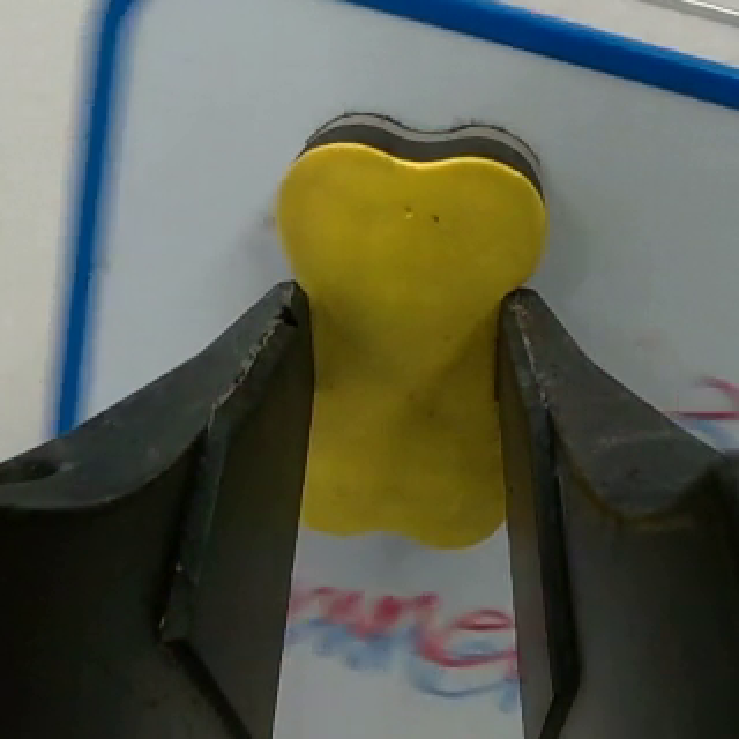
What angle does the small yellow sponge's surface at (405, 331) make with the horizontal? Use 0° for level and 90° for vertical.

55 degrees.

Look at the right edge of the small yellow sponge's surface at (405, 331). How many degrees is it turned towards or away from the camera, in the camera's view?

Towards the camera by 7 degrees.

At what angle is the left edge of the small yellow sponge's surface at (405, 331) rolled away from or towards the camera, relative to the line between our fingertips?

Away from the camera by 3 degrees.

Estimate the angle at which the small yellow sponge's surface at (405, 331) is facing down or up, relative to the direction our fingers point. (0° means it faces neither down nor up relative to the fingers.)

Up by 33 degrees.

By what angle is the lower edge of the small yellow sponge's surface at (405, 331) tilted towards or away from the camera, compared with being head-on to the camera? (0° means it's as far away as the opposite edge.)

Away from the camera by 26 degrees.

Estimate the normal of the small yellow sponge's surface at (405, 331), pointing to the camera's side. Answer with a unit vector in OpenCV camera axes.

(-0.14, 0.47, -0.87)

